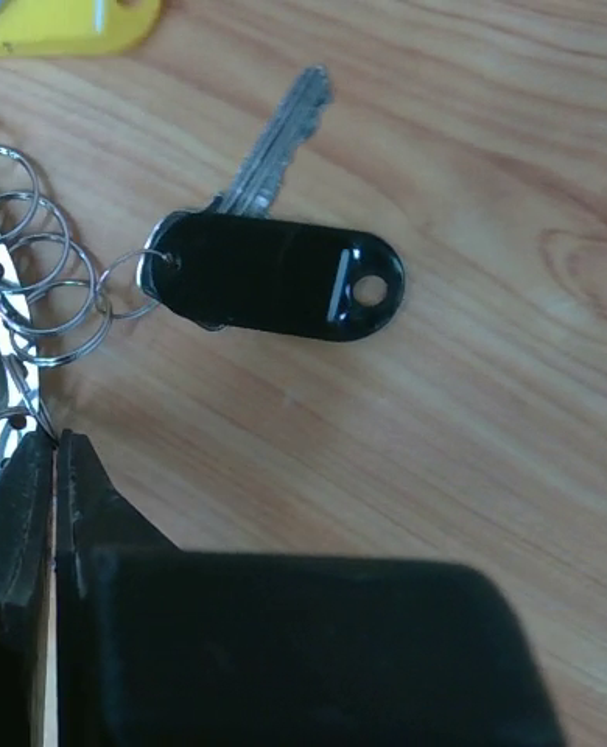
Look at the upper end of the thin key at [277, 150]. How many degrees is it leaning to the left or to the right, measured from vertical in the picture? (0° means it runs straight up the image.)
To the right by 31°
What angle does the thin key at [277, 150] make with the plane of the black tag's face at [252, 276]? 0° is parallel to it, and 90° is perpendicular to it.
2°
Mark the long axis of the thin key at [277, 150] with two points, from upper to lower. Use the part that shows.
[325, 68] and [233, 224]
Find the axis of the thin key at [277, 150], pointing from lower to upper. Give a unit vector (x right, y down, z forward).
x=0.54, y=-0.82, z=-0.19
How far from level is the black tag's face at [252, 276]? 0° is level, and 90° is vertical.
2°
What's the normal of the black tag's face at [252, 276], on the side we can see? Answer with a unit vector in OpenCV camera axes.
x=0.01, y=0.26, z=-0.97
